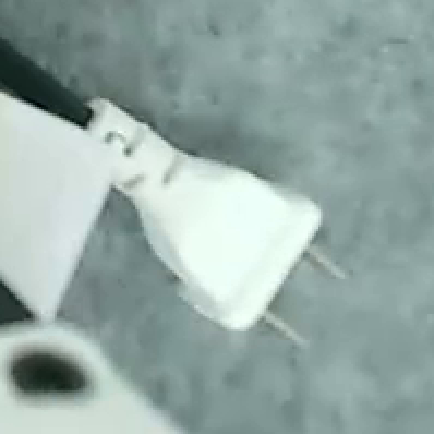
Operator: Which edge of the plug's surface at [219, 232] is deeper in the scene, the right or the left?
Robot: The right edge
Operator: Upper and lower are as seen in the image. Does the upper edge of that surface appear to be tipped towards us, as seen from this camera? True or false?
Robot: True
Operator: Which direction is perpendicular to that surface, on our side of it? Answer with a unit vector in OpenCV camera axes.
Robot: [0.46, 0.19, -0.87]
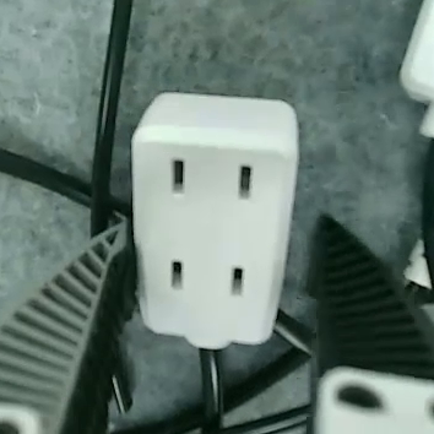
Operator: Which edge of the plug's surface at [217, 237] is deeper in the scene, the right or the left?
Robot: The left edge
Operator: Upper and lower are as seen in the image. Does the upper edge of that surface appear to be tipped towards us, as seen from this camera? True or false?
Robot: True
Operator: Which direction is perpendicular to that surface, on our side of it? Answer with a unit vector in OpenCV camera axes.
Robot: [-0.12, 0.55, -0.83]
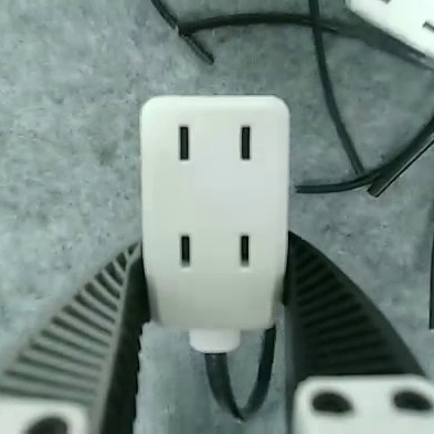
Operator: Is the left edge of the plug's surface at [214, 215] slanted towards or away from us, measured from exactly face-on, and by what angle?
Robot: Away from us by 2 deg
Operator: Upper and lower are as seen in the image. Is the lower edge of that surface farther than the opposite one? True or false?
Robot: True
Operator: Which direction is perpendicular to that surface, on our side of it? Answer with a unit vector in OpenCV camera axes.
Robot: [-0.04, 0.26, -0.96]
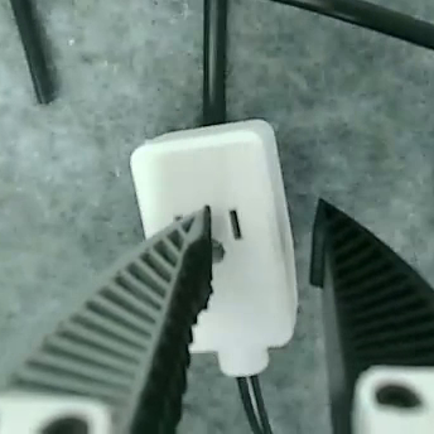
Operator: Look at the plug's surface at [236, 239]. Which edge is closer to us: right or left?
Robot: The right edge
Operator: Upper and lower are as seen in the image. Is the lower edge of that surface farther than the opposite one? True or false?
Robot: True
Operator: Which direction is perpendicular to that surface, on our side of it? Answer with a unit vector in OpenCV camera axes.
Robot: [-0.23, 0.31, -0.92]
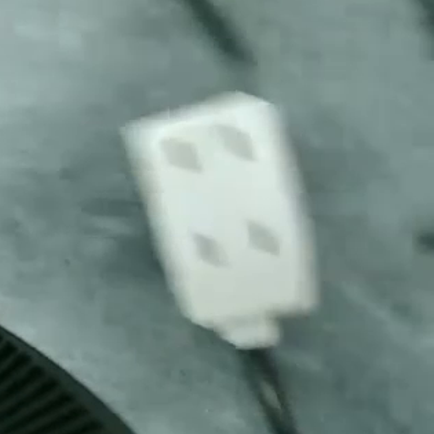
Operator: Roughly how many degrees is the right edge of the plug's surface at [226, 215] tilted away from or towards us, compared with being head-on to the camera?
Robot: Away from us by 6 deg
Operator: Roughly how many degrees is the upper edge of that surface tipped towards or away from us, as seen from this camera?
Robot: Towards us by 3 deg
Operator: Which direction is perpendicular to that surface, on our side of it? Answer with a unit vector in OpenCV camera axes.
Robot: [0.10, 0.05, -0.99]
